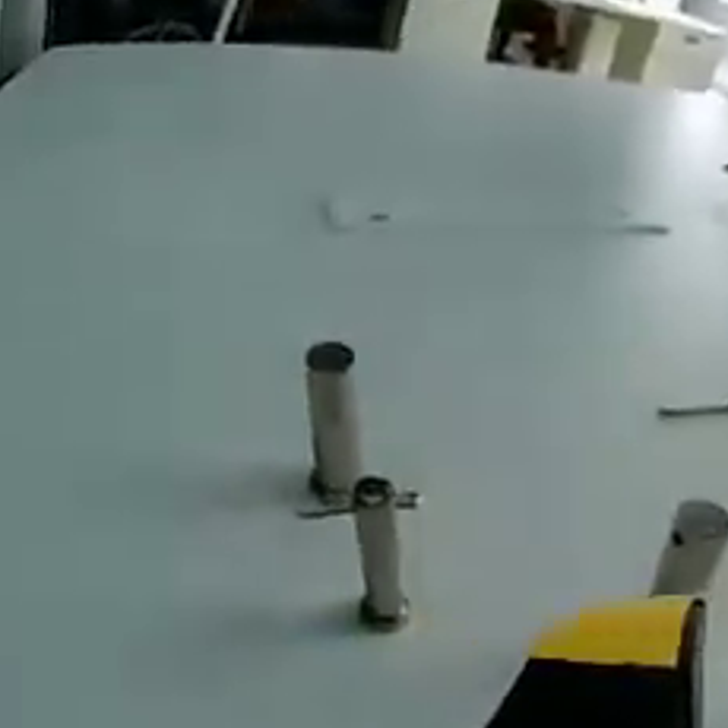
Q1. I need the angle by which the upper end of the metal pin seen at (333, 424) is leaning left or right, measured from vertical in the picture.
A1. Left by 4 degrees.

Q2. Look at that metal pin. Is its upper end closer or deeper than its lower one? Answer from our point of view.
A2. Closer.

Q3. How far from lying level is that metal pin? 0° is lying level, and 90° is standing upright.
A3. 89 degrees.

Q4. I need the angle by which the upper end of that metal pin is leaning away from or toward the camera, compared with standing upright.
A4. Away from the camera by 1 degree.

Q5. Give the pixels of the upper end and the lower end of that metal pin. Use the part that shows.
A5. (329, 343) and (340, 504)

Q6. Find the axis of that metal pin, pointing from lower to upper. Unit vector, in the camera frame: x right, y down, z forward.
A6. x=0.01, y=-0.82, z=-0.58

